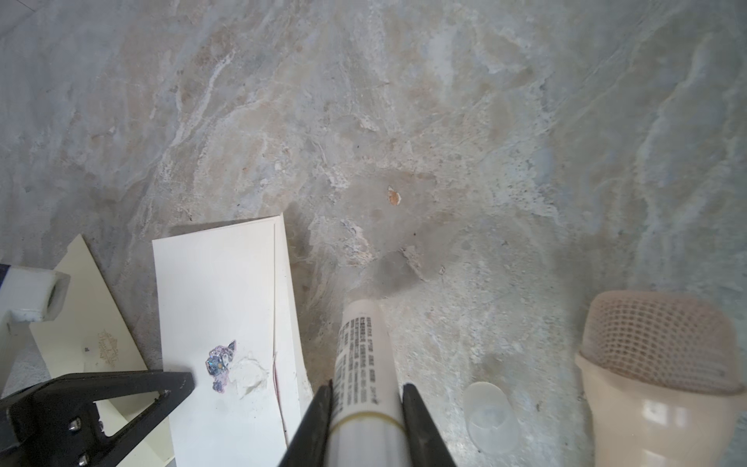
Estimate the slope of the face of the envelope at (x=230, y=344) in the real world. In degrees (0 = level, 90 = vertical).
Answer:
1°.
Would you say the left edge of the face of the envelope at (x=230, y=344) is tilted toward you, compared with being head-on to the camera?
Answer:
Nope.
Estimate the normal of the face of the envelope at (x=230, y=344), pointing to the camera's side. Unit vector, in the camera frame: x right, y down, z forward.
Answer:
(-0.22, -0.10, -0.97)
